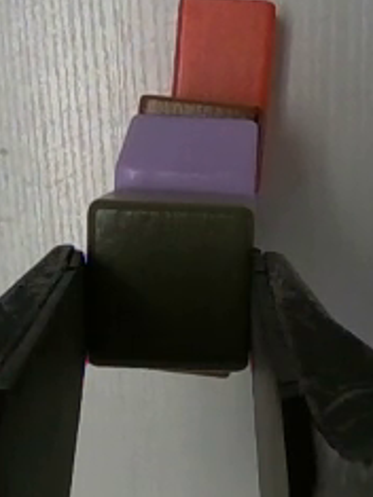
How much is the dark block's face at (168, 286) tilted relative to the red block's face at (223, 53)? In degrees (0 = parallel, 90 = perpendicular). 2°.
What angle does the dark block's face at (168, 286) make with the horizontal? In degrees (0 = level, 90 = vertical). 3°.
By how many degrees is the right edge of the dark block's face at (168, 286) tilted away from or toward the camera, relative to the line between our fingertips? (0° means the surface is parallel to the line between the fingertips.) 0°.
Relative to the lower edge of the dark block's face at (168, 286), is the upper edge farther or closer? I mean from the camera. Closer.
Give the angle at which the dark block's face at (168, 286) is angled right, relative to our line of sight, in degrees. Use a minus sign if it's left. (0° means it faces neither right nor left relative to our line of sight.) -3
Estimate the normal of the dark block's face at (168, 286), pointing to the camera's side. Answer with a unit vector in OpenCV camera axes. x=-0.03, y=0.13, z=-0.99
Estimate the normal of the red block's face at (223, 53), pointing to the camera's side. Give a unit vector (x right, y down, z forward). x=-0.07, y=0.14, z=-0.99
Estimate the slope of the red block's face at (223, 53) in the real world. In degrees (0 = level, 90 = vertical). 2°.
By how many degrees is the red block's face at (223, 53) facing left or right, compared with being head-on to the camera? Left by 1°.
